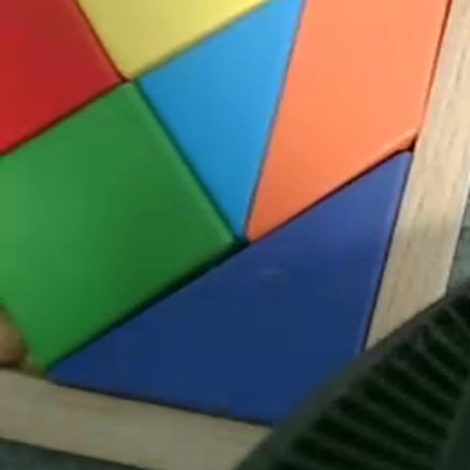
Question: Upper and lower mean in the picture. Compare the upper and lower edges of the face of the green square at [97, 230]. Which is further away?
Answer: the upper edge

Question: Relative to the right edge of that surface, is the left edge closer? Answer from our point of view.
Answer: no

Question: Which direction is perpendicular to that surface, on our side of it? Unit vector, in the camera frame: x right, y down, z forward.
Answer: [-0.35, -0.12, -0.93]

